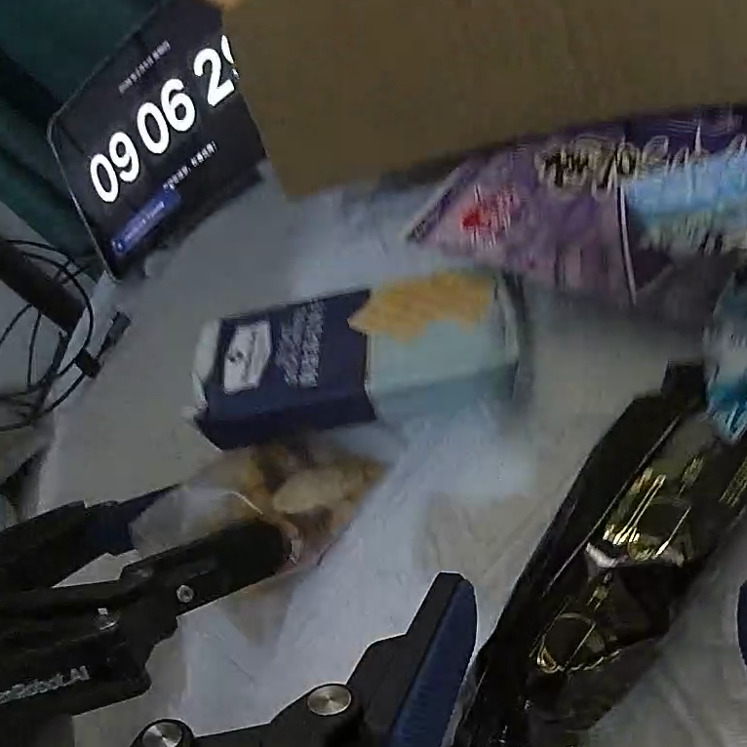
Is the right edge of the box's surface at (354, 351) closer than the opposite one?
yes
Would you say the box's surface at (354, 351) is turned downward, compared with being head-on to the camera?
no
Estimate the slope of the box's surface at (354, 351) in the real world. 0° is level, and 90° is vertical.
24 deg
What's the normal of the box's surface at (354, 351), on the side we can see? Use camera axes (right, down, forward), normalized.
x=-0.25, y=-0.56, z=-0.79
